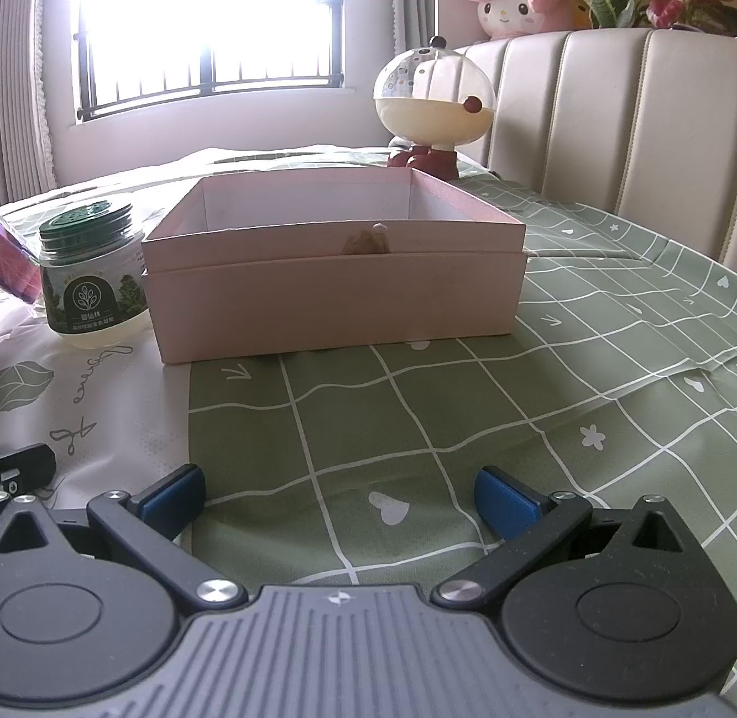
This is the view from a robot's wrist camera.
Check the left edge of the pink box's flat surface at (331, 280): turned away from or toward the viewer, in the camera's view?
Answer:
Toward.
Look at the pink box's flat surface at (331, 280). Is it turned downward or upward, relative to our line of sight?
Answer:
Down.
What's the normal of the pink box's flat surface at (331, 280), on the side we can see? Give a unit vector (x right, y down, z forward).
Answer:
(0.22, 0.52, -0.82)
